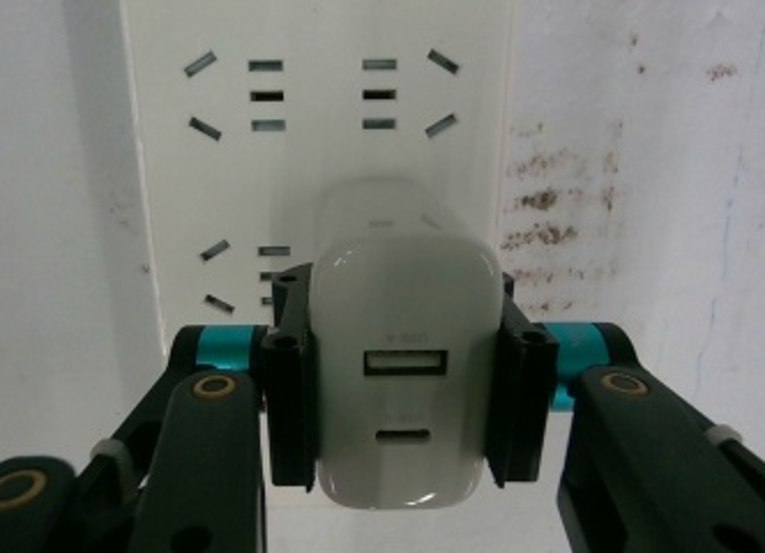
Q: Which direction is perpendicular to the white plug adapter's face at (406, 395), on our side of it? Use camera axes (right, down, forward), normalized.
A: [0.10, 0.27, -0.96]
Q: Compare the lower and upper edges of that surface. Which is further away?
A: the lower edge
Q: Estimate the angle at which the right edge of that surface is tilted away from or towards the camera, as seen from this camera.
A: away from the camera by 9°
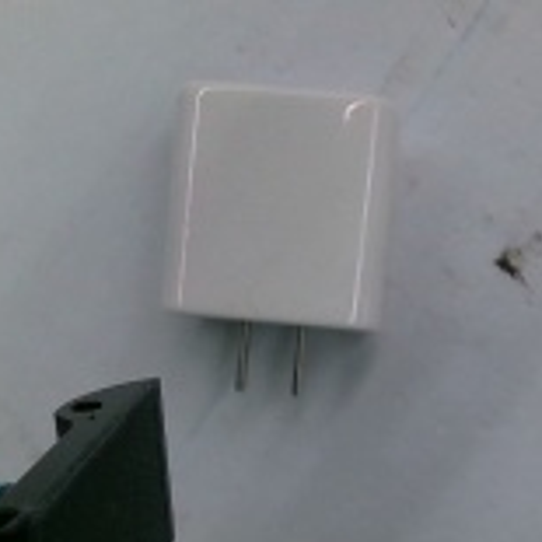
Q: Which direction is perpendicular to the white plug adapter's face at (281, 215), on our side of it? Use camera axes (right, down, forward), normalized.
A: [-0.16, -0.08, -0.98]
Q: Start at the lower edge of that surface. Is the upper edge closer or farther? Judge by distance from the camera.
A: farther
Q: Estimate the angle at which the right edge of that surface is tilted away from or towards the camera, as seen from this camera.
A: towards the camera by 8°
